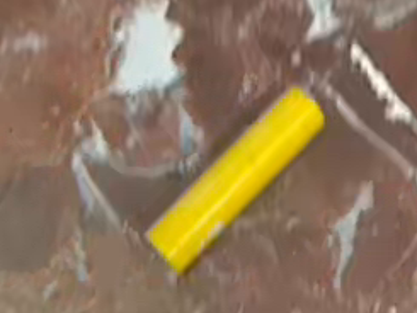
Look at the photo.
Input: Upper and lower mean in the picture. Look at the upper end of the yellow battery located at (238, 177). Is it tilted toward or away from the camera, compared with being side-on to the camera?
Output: Away from the camera
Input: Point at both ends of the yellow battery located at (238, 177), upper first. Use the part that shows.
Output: (313, 101) and (161, 255)
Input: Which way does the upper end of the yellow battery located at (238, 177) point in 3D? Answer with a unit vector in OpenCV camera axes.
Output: [0.72, -0.68, 0.15]
